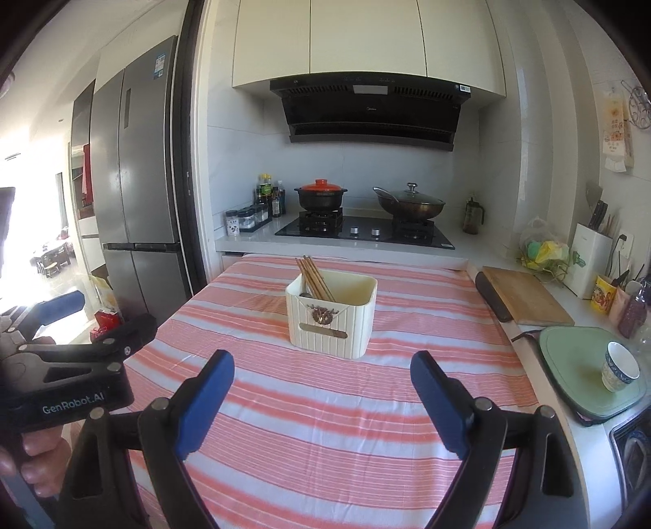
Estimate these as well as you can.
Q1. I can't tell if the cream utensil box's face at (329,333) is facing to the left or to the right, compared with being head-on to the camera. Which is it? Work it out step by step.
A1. Normal (right, down, forward): (-0.32, 0.37, -0.87)
Result: left

